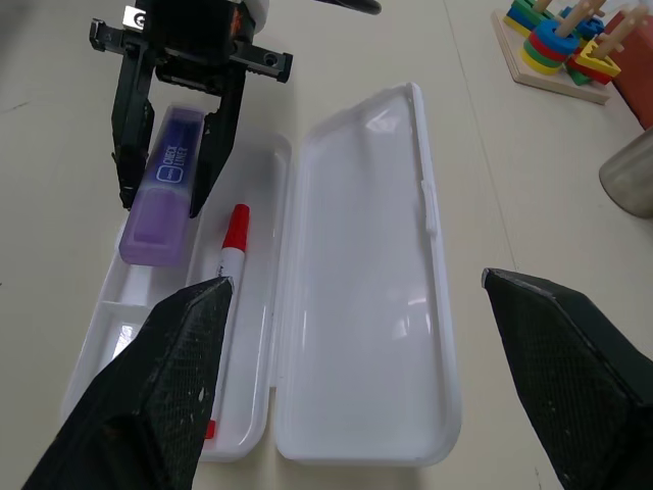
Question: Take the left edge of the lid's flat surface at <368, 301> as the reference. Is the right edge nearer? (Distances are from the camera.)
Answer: yes

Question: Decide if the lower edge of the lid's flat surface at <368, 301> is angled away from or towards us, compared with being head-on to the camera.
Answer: towards us

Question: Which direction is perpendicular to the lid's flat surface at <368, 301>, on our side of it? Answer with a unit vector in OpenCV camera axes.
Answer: [-0.70, -0.35, -0.62]

